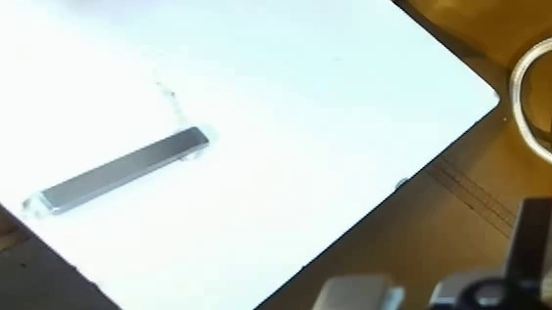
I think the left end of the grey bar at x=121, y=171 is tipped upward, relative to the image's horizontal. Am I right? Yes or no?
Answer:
No.
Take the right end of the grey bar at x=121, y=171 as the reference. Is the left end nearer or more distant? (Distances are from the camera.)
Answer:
Nearer.
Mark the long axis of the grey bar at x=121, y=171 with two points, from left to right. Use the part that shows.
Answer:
x=24, y=215 and x=207, y=133
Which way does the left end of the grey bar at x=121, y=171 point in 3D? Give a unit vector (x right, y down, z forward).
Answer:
[-0.76, 0.44, -0.48]
